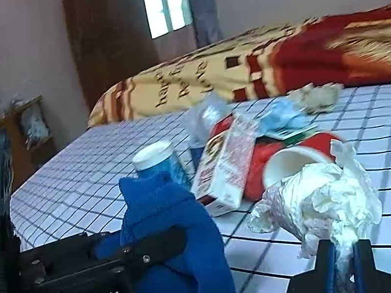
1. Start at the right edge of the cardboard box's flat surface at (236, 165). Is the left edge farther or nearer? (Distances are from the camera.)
nearer
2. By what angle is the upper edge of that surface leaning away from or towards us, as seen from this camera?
away from us by 23°
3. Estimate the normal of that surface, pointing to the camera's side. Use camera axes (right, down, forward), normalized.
x=0.40, y=-0.38, z=-0.84
